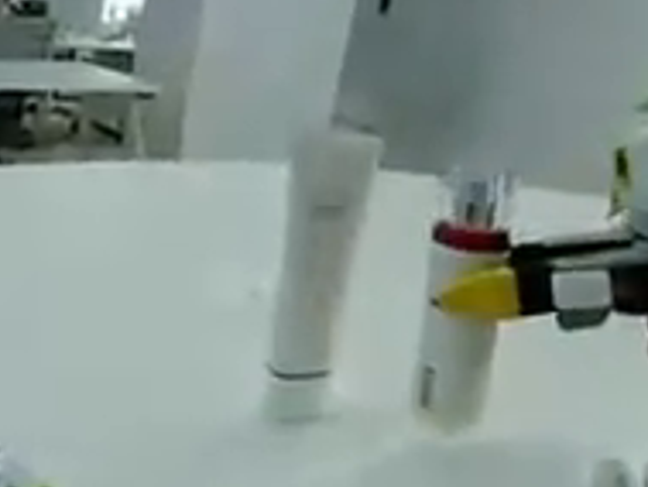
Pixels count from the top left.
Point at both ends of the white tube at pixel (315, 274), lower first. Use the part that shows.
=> (288, 419) and (343, 130)
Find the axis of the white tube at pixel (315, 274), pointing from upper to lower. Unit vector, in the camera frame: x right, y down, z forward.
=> (-0.18, 0.96, 0.20)
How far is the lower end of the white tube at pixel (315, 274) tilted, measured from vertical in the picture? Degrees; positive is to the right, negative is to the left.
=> -11
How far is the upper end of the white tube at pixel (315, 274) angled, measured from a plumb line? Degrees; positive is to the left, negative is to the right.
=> 0
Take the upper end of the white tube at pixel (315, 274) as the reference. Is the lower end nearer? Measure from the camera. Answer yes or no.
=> No
